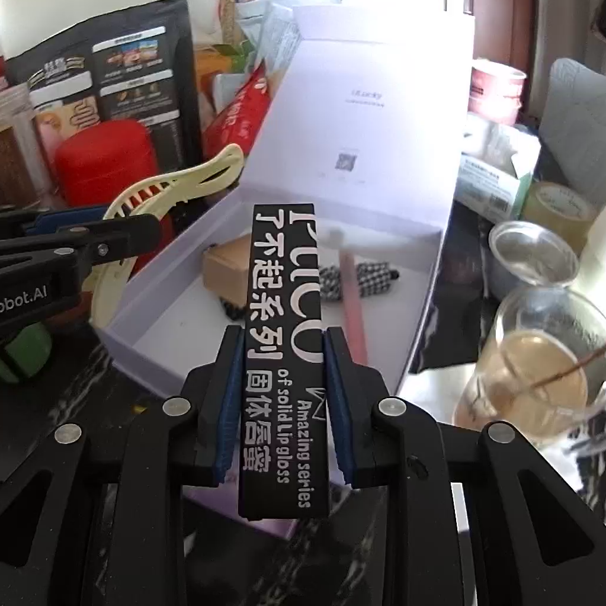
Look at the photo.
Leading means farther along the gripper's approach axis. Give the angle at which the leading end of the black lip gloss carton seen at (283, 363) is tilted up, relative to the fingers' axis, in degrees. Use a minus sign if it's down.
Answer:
33
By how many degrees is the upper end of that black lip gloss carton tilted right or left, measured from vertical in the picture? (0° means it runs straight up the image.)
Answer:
0 degrees
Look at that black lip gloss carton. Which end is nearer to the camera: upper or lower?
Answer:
the lower end
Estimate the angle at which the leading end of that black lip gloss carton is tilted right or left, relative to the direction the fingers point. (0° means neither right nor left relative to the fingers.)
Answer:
0 degrees
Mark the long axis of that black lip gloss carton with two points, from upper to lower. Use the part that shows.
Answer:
(283, 203) and (284, 520)
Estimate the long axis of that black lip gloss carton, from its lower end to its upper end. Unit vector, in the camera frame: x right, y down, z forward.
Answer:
[-0.03, -0.85, 0.53]
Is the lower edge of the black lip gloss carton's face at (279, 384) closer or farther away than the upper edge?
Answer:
closer
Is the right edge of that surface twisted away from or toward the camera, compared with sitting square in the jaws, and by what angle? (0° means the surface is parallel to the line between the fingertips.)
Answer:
toward the camera by 1 degree
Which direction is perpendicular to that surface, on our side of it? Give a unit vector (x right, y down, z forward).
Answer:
[0.03, -0.53, -0.85]
